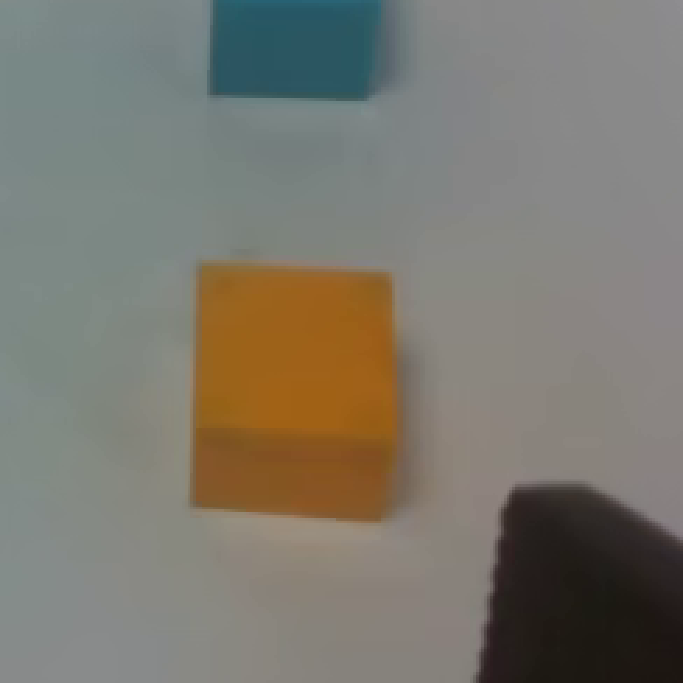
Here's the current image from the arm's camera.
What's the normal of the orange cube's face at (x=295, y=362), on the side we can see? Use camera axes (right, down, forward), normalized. [0.11, -0.49, -0.86]
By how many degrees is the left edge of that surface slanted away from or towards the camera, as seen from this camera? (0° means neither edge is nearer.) towards by 6 deg
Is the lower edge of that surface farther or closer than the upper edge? closer
